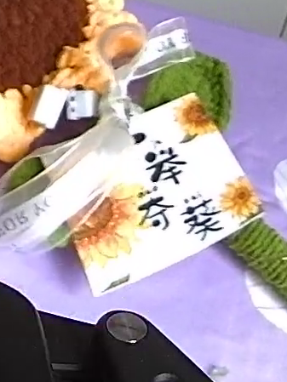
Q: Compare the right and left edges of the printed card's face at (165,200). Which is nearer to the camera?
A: the left edge
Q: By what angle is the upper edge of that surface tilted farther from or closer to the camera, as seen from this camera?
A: 25 deg farther from the camera
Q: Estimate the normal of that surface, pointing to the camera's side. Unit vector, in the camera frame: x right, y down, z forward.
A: [0.21, -0.43, -0.88]
